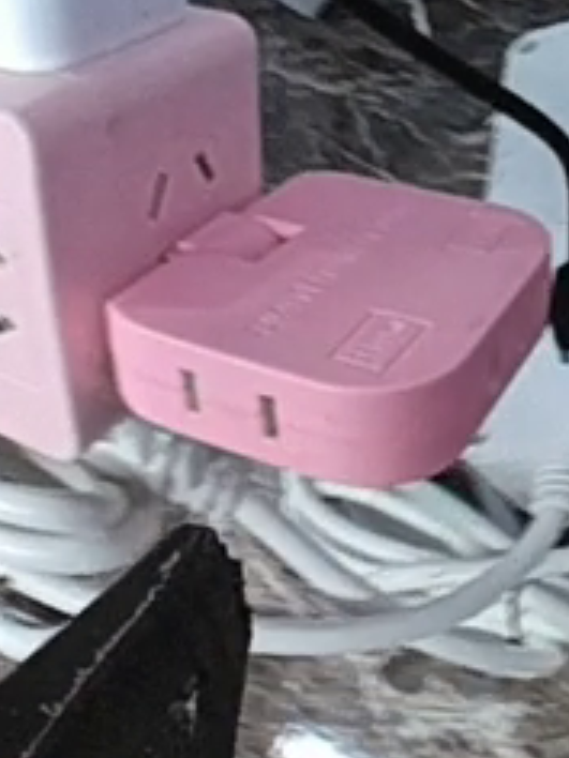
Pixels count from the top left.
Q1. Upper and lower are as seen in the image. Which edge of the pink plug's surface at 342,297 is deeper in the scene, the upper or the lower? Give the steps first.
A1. Normal (right, down, forward): x=-0.03, y=-0.80, z=-0.60
Result: upper

